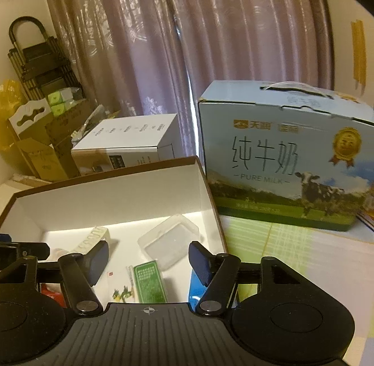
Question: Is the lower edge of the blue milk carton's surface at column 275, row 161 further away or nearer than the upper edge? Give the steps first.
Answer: Normal (right, down, forward): (-0.30, 0.64, -0.71)
Result: Further away

